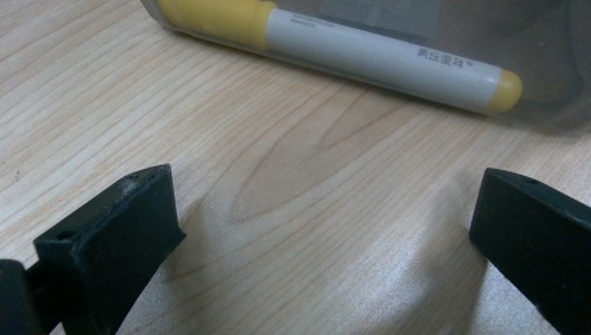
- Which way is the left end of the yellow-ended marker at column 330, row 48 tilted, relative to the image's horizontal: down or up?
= up
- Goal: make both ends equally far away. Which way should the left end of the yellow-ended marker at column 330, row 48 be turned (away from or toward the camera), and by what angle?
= turn it toward the camera by 7 degrees
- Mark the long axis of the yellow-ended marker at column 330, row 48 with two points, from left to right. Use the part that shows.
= column 142, row 4 and column 521, row 94
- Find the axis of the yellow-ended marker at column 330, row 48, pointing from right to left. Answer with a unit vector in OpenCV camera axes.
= [-0.96, -0.27, 0.10]
